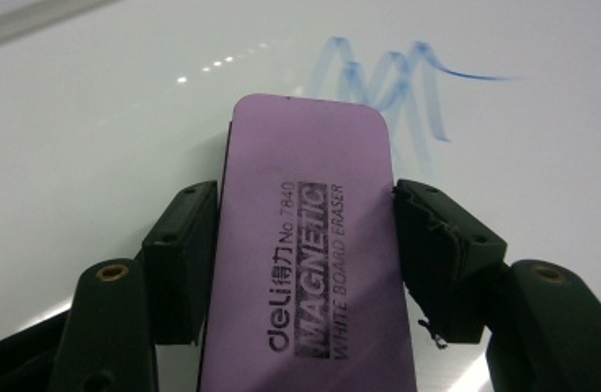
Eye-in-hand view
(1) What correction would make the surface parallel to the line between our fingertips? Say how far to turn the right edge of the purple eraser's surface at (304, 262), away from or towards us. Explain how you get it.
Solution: Normal (right, down, forward): (0.14, -0.43, -0.89)
Line between the fingertips: (1.00, 0.01, 0.08)
Result: Turn it towards us by 4°
